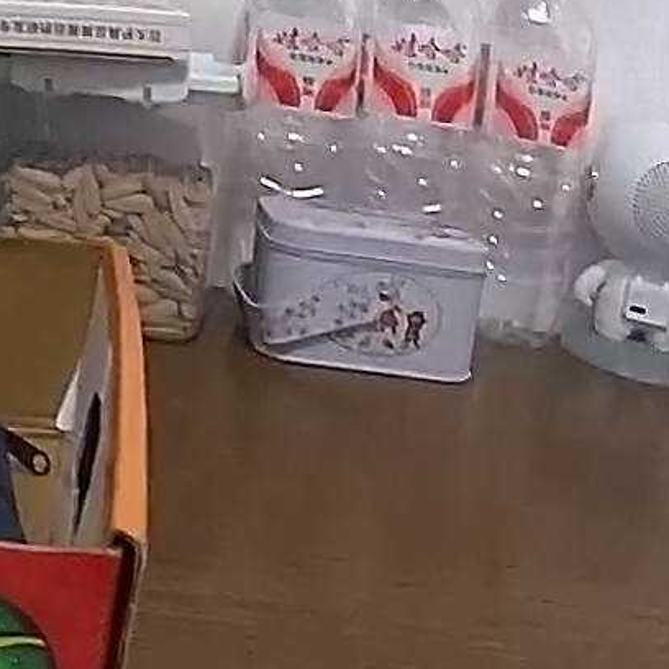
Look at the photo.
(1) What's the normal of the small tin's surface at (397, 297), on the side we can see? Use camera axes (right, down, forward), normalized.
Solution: (0.22, 0.24, -0.95)
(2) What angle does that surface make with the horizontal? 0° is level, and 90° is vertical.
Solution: 87 degrees
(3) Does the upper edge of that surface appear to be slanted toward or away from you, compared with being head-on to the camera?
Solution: toward
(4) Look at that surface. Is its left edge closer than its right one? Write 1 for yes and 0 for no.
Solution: 1
